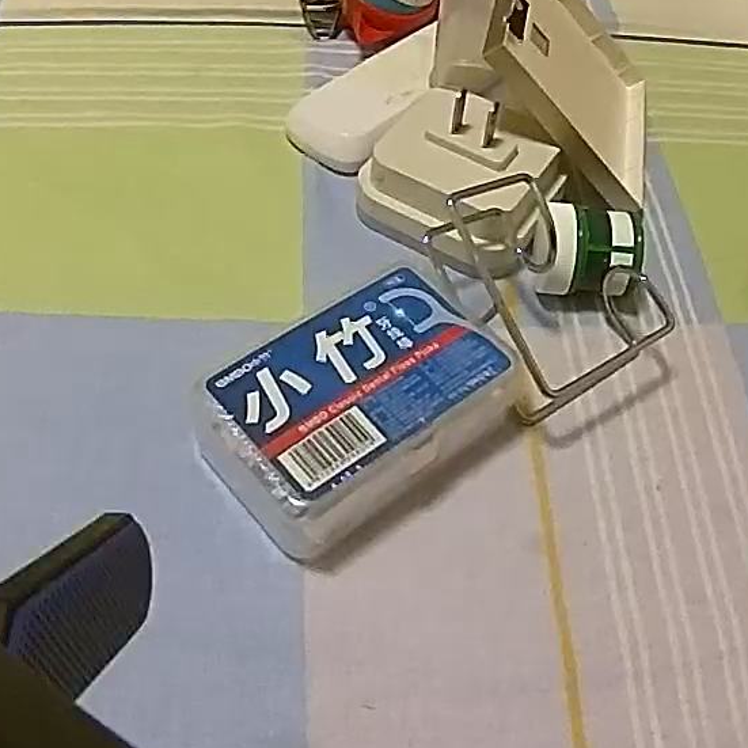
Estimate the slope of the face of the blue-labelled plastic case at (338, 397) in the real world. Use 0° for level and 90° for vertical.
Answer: 1 degree
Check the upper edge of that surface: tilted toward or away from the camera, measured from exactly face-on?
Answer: away from the camera
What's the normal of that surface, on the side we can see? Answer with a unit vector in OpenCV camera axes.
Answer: (0.07, -0.57, -0.82)
